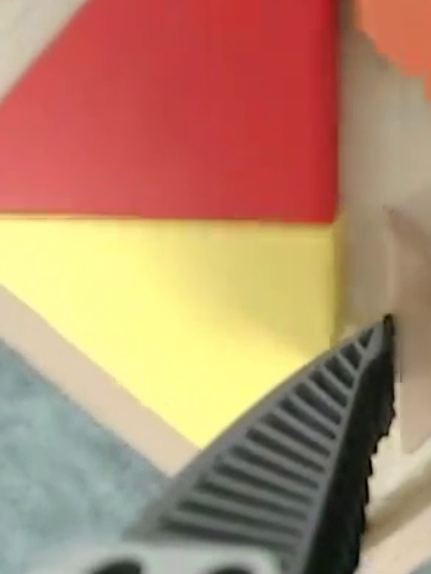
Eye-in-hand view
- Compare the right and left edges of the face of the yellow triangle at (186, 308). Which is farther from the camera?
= The left edge.
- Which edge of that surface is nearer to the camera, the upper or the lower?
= The upper edge.
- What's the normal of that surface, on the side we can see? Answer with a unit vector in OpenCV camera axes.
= (-0.36, 0.39, -0.85)
